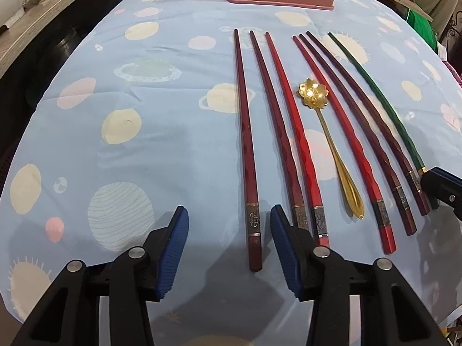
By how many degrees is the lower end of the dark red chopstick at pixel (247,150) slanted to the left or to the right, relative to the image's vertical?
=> right by 5 deg
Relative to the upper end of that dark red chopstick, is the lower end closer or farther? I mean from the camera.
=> closer
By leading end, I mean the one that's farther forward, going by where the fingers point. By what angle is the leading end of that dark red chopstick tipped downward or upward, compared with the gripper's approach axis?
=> up by 45 deg
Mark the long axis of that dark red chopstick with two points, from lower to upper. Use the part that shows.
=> (256,271) and (235,29)
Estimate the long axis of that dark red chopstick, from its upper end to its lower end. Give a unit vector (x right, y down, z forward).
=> [0.04, 0.91, -0.41]
